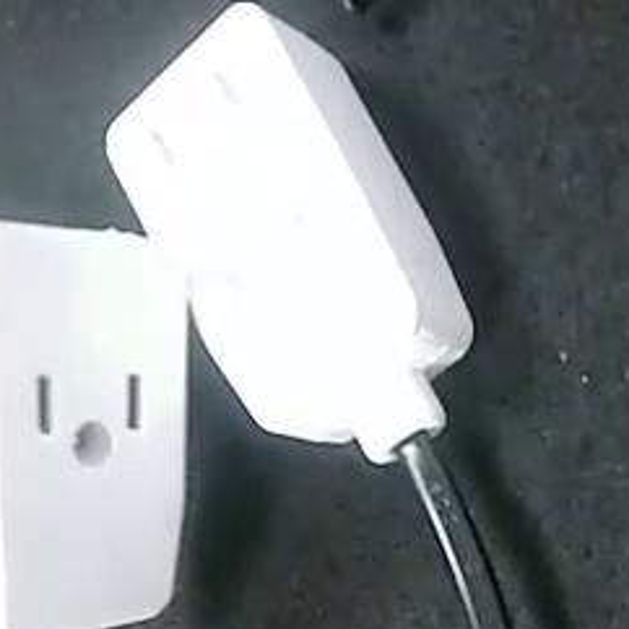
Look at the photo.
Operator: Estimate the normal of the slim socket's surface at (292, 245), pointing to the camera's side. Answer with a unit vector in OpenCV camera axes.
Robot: (-0.50, -0.10, -0.86)
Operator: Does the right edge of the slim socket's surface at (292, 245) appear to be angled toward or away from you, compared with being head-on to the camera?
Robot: Toward.
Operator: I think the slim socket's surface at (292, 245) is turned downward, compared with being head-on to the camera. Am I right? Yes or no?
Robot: No.
